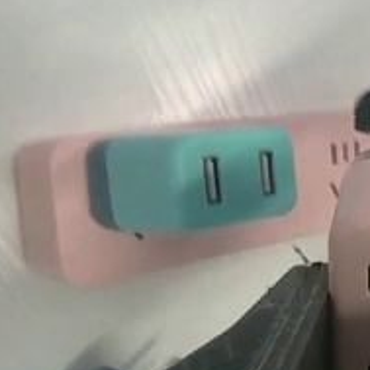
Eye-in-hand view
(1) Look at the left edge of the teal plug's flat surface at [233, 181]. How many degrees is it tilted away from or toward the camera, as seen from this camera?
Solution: Toward the camera by 35°
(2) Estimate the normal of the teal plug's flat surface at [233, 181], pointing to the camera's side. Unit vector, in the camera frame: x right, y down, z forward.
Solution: [0.53, -0.01, -0.85]
